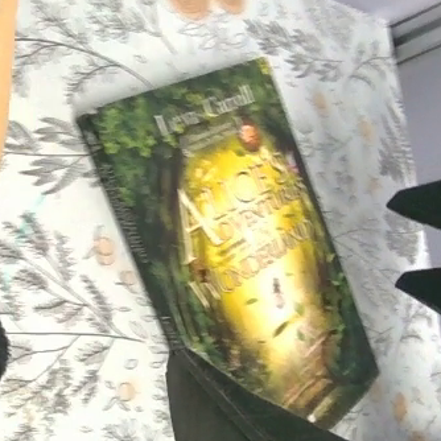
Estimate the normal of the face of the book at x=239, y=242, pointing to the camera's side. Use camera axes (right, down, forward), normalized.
x=0.74, y=-0.22, z=-0.63
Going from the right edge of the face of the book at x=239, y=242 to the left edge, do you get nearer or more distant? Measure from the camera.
Nearer.
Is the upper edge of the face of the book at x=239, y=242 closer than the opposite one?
No.
